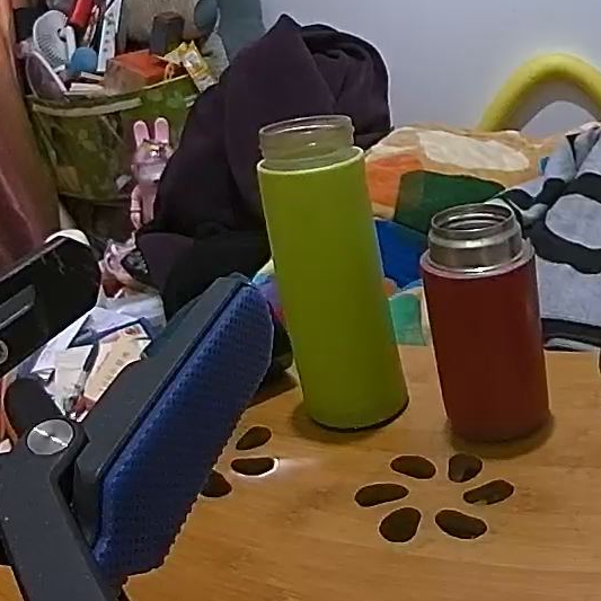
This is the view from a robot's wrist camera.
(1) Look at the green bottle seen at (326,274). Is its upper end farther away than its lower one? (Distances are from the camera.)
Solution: Nope.
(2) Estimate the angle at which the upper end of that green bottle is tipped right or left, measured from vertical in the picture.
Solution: Left by 13 degrees.
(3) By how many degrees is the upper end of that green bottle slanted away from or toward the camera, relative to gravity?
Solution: Away by 2 degrees.
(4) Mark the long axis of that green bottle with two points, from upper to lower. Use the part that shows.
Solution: (296,119) and (365,427)
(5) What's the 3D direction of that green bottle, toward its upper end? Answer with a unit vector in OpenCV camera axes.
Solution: [-0.21, -0.90, -0.38]
